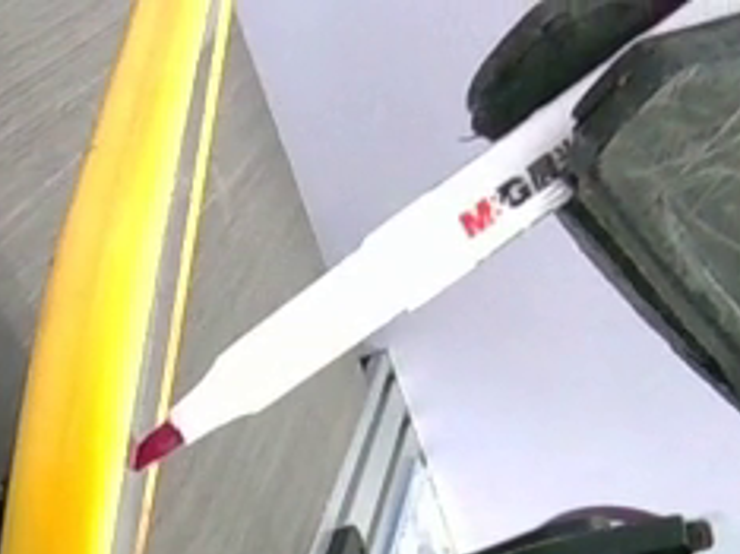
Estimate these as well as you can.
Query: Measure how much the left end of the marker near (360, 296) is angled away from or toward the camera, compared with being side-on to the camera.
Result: toward by 5°
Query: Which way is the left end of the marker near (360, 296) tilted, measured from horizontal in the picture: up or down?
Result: down
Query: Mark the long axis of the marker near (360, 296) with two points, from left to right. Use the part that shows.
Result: (132, 464) and (631, 98)
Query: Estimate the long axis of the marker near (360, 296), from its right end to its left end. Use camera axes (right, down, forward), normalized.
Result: x=-0.82, y=0.57, z=-0.10
